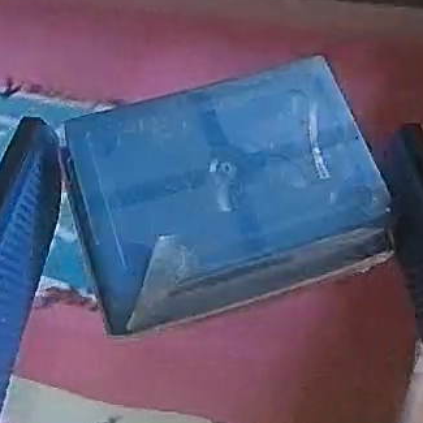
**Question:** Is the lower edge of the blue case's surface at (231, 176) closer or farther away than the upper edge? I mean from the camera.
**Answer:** Closer

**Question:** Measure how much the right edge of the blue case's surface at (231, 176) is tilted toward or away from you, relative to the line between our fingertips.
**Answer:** Away by 5°

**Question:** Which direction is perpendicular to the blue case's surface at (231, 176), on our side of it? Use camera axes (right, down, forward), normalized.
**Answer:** x=0.08, y=-0.37, z=-0.93

